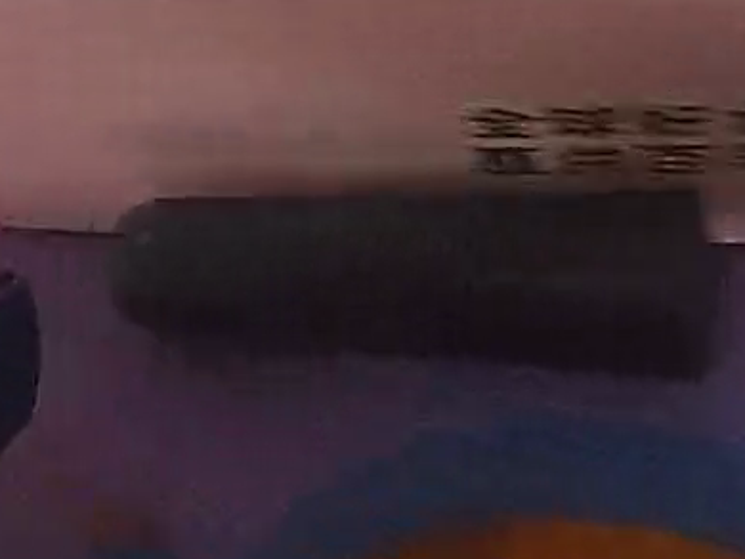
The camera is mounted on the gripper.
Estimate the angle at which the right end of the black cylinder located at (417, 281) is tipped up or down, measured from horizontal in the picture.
2° down.
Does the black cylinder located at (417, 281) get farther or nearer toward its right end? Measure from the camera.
Nearer.
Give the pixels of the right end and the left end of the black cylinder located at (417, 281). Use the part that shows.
(726, 286) and (108, 265)
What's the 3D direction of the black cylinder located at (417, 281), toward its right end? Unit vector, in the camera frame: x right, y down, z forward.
[0.96, 0.03, -0.28]
